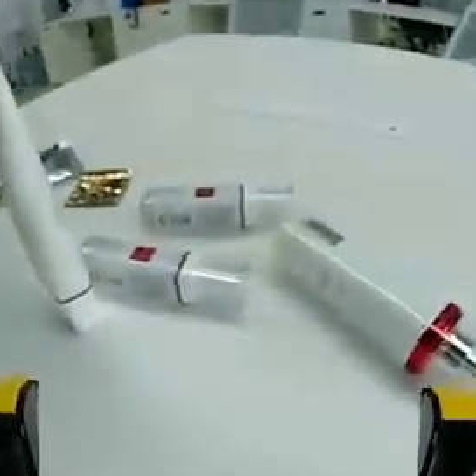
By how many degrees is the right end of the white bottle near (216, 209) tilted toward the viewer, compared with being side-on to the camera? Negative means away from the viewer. 5
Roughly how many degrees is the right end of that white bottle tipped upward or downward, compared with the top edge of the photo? 2 degrees upward.
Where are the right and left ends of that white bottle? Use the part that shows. (292, 207) and (141, 212)
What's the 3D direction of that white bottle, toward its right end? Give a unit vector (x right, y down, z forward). [1.00, -0.03, -0.03]
